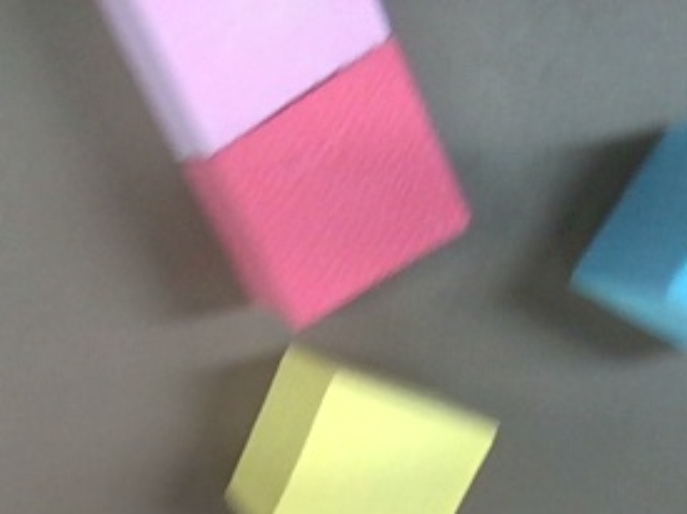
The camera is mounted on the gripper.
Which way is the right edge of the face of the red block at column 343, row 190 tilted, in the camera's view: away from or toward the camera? away from the camera
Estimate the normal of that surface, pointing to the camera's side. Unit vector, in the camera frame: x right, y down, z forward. (0.31, 0.07, -0.95)
